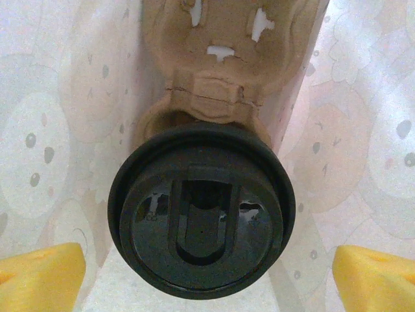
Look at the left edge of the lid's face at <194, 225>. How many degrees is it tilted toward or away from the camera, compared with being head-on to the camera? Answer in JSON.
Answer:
{"direction": "away", "degrees": 6}
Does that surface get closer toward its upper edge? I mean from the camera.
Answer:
yes
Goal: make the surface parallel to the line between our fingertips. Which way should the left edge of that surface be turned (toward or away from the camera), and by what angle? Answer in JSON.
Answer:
{"turn": "toward", "degrees": 2}
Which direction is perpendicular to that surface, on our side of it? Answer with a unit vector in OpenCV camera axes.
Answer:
(-0.04, 0.35, -0.93)
